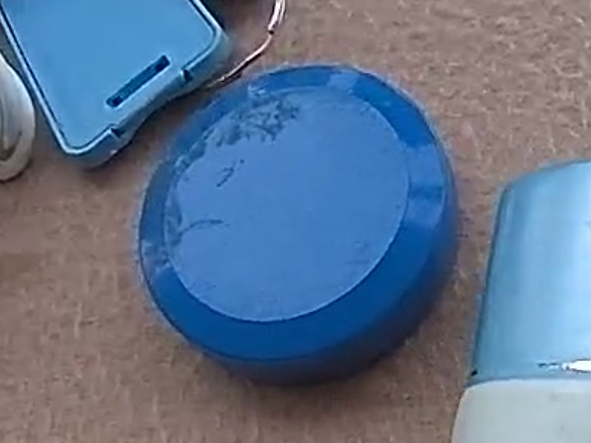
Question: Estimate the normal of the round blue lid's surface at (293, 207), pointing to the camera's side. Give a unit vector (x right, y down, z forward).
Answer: [-0.32, -0.44, -0.84]

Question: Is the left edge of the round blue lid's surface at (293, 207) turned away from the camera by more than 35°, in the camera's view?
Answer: Nope.

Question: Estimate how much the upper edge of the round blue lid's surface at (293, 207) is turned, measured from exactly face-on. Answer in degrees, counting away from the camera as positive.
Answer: 29

